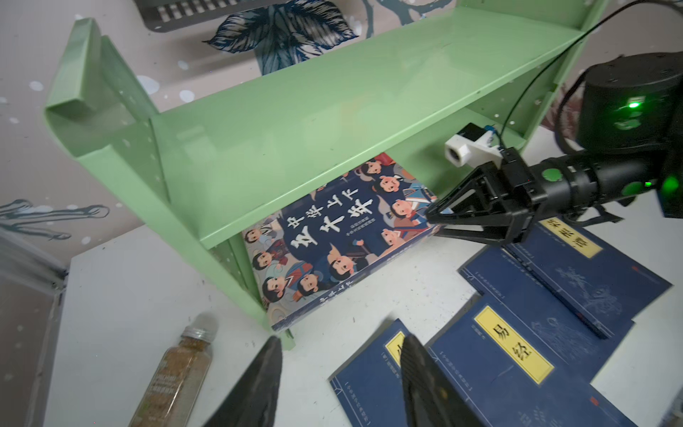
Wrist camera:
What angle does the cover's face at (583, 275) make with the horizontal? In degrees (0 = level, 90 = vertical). 2 deg
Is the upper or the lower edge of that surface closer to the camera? lower
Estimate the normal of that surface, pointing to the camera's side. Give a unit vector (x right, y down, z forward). (-0.13, -0.63, -0.77)
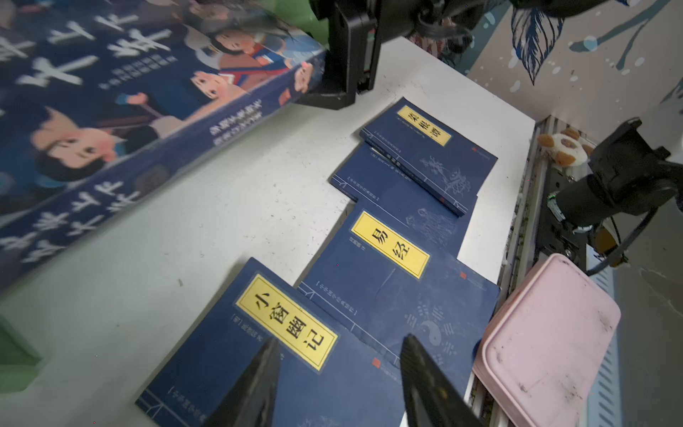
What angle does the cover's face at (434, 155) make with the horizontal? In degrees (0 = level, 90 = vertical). 3 deg
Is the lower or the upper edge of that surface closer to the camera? lower
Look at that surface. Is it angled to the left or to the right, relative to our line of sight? right
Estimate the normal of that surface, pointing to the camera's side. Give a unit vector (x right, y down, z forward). (0.19, -0.49, -0.85)
